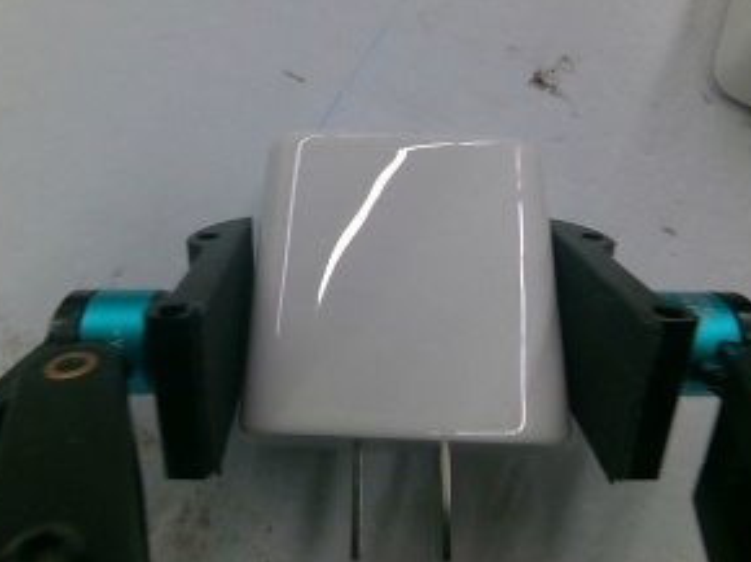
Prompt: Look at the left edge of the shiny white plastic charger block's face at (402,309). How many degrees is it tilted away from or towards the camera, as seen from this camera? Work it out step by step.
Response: Normal (right, down, forward): x=0.02, y=-0.32, z=-0.95
Result: 4° towards the camera

